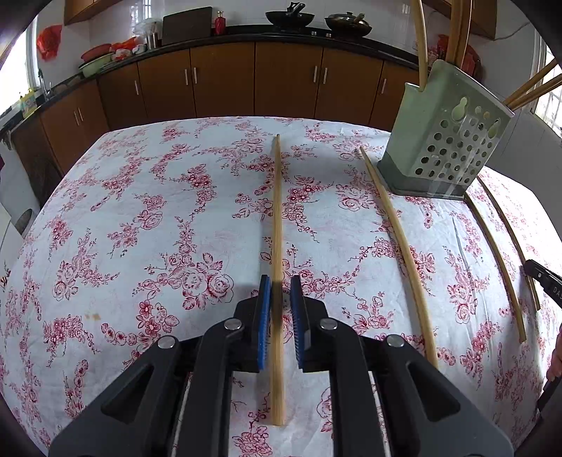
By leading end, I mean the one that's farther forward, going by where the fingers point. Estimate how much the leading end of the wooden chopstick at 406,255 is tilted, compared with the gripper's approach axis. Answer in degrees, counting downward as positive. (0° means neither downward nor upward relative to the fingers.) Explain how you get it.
Ends: upper 359,147; lower 432,368
Axis, lower to upper (right, down, forward): x=0.01, y=-0.77, z=0.63
Fingers: x=-0.01, y=-0.26, z=0.96
Result: -36

